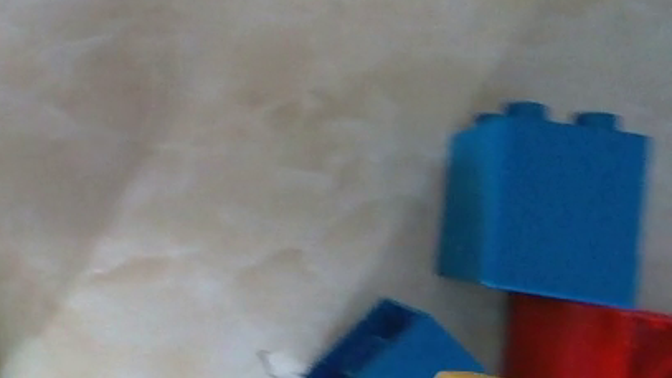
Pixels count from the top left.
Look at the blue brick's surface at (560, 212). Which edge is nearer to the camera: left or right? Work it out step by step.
Normal (right, down, forward): (0.20, -0.07, -0.98)
Result: the left edge
